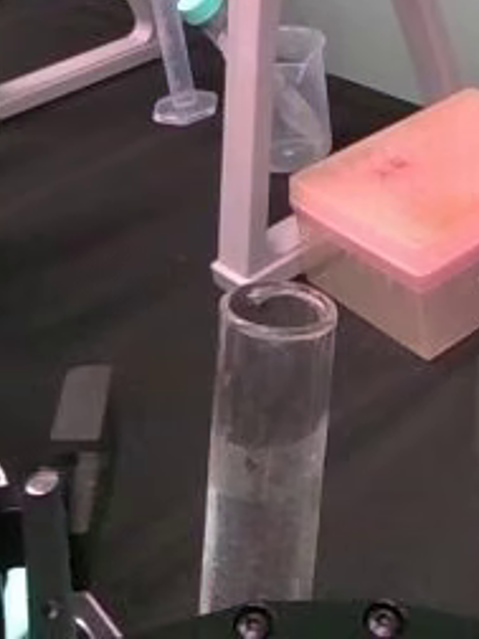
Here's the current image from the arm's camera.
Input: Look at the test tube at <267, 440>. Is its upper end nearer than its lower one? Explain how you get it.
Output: Ends: upper <277, 281>; lower <255, 617>
Axis, lower to upper (right, down, forward): (0.05, -0.91, -0.42)
Result: yes
